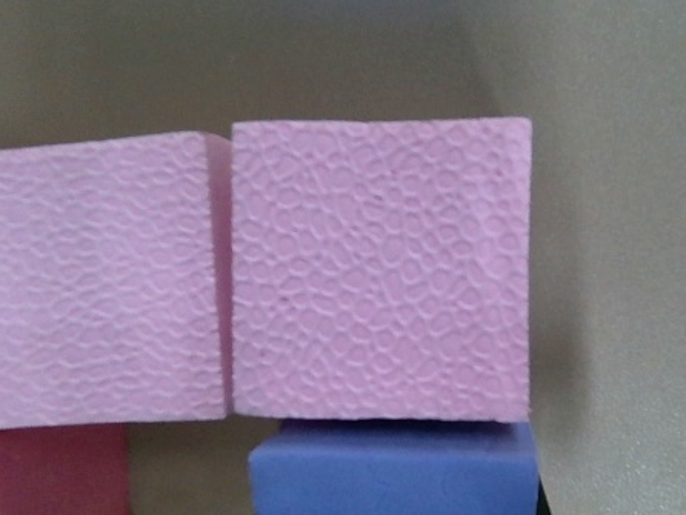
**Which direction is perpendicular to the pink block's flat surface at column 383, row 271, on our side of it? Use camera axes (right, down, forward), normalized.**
[-0.32, -0.01, -0.95]

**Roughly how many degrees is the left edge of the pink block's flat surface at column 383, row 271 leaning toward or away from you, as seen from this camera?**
15 deg away from me.

